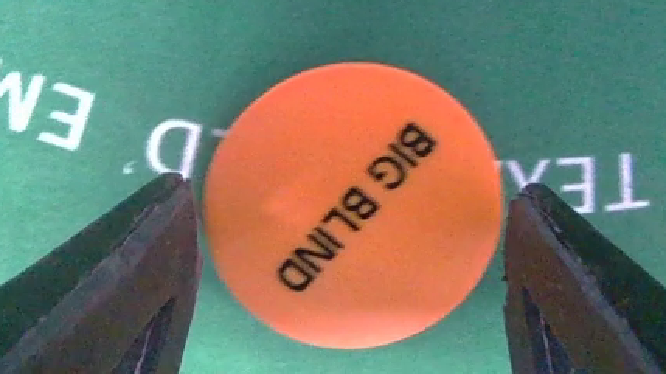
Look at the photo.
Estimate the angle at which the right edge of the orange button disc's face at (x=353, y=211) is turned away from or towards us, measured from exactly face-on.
2 degrees away from us
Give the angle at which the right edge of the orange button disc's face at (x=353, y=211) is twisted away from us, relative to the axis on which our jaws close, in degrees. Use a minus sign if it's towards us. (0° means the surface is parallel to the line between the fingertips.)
3
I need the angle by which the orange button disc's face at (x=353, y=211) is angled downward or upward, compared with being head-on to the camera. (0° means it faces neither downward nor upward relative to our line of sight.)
23 degrees downward
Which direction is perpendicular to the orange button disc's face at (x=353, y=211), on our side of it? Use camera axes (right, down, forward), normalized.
[0.00, 0.36, -0.93]
